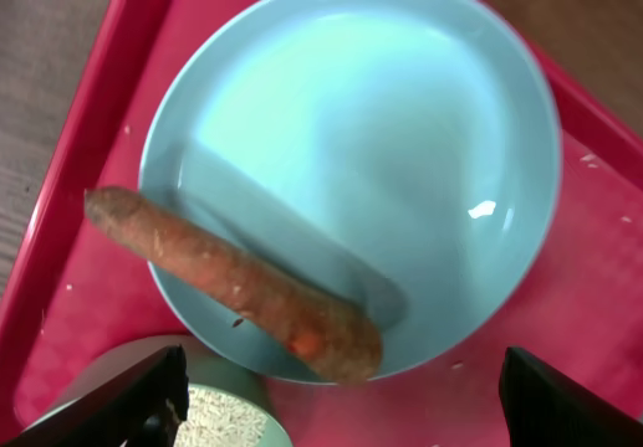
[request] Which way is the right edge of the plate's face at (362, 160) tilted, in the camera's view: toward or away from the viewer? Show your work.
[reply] Normal (right, down, forward): x=0.18, y=0.40, z=-0.90
Result: Away
